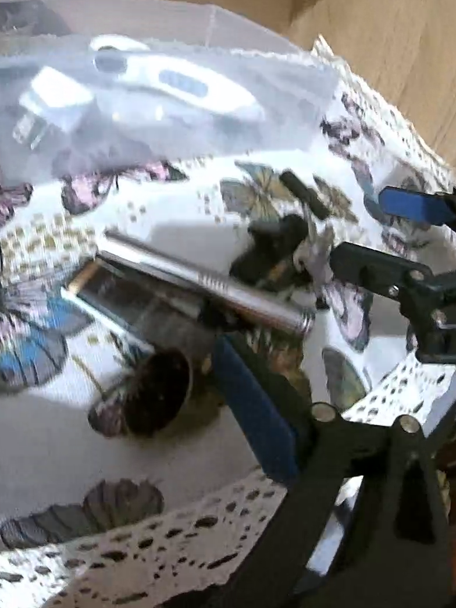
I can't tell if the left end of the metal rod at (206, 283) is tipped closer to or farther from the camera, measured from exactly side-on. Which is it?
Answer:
Closer
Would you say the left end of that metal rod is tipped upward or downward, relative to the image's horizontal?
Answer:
Up
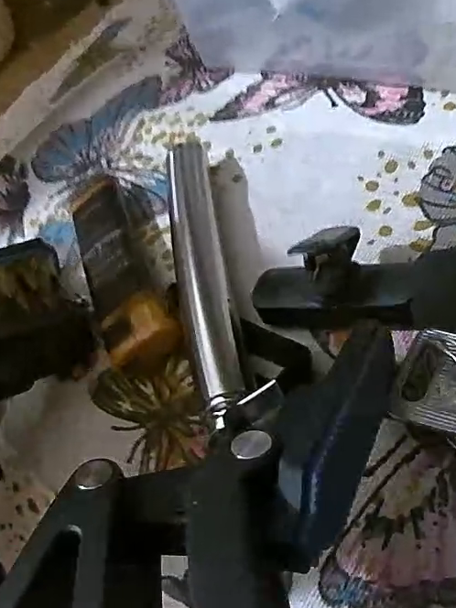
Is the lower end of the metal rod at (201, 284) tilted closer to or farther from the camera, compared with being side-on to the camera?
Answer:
Closer
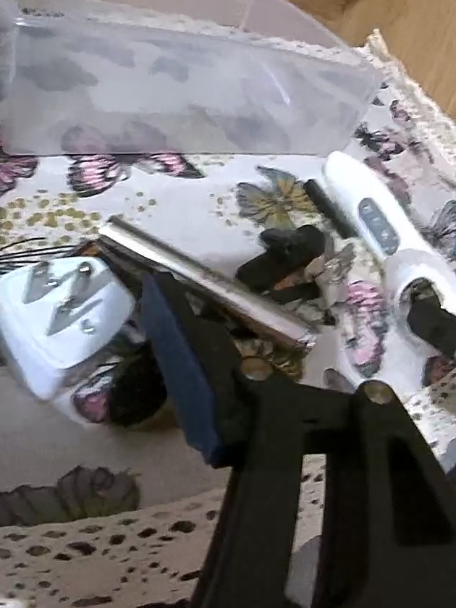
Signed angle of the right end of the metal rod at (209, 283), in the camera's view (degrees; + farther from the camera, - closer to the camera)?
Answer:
7
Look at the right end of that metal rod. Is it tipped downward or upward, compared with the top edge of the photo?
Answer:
Down
